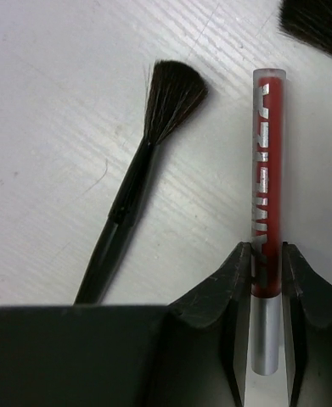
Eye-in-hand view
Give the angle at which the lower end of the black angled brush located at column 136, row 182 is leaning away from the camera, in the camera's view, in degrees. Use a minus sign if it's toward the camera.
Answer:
26
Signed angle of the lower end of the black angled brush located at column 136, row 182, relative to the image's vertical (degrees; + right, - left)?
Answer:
-22
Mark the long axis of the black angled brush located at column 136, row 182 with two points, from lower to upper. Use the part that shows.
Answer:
column 86, row 306 and column 185, row 64
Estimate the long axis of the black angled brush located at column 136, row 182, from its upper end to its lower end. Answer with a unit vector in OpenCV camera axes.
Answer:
(-0.36, 0.84, 0.41)
